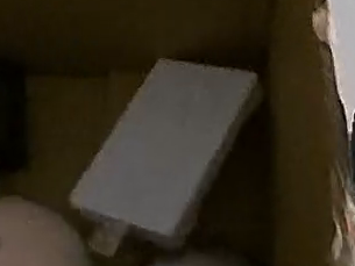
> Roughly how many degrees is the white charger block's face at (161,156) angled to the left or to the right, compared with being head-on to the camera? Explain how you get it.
Normal (right, down, forward): x=-0.07, y=-0.43, z=-0.90
Result: to the left by 5°
